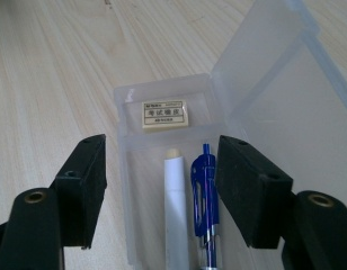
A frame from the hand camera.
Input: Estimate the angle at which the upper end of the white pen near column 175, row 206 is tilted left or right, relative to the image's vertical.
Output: Left by 3°
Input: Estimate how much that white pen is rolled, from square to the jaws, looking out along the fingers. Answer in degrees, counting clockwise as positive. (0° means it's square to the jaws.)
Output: 0
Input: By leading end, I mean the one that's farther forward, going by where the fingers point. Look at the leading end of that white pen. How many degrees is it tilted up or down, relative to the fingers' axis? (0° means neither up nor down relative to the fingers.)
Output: Up by 50°
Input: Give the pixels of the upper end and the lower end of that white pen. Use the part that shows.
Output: column 172, row 151 and column 178, row 269
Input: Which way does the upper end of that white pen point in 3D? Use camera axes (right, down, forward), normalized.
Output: x=-0.05, y=-0.93, z=0.37
